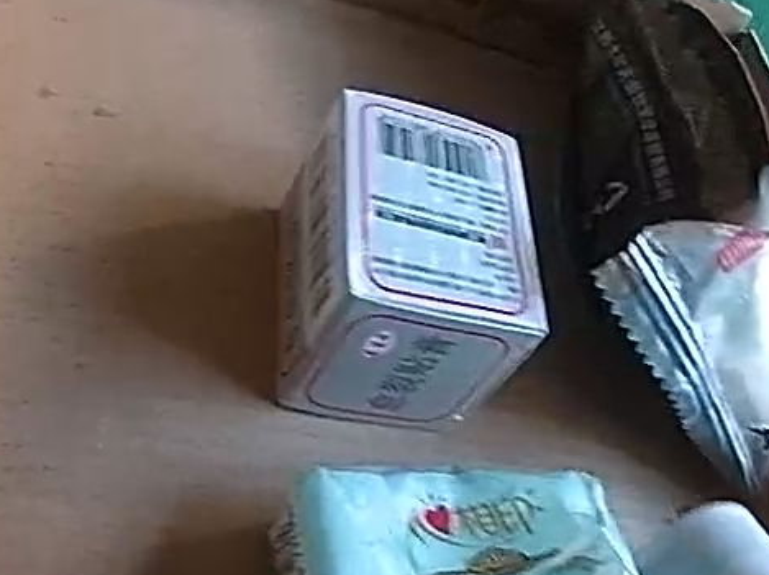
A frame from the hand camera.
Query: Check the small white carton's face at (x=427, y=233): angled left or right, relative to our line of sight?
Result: Right.
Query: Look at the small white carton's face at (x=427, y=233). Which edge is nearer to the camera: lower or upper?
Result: The lower edge.
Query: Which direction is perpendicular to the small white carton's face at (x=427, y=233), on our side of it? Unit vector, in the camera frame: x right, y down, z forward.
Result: [0.37, -0.57, -0.73]
